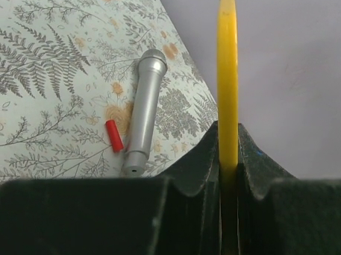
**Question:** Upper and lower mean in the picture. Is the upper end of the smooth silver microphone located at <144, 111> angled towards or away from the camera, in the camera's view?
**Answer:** away from the camera

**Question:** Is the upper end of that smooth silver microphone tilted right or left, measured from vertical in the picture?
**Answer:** right

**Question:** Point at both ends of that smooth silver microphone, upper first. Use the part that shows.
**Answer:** <155, 49> and <133, 176>

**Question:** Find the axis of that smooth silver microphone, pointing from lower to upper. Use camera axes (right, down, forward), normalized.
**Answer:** [0.05, -0.77, 0.64]

